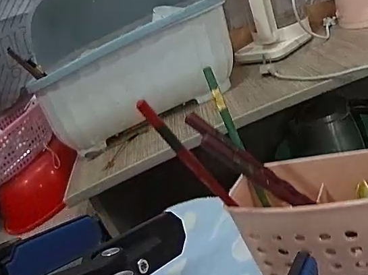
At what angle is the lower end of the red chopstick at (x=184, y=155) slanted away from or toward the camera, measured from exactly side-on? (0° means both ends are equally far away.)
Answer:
away from the camera by 24°
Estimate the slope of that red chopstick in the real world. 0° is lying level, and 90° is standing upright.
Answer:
76°
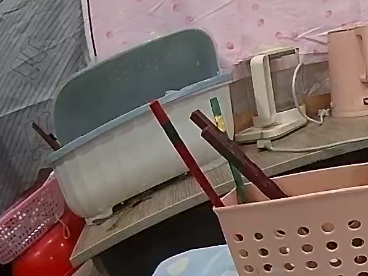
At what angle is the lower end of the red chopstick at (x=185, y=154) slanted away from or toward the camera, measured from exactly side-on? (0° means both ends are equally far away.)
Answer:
away from the camera by 10°
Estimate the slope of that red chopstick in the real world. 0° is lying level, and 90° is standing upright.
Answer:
76°
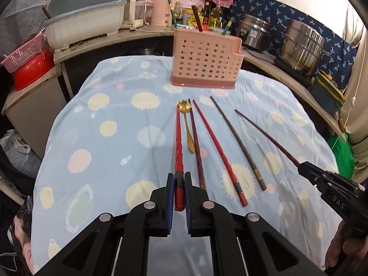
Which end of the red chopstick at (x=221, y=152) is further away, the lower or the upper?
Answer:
the upper end
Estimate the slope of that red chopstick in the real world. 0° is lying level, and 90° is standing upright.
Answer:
1°
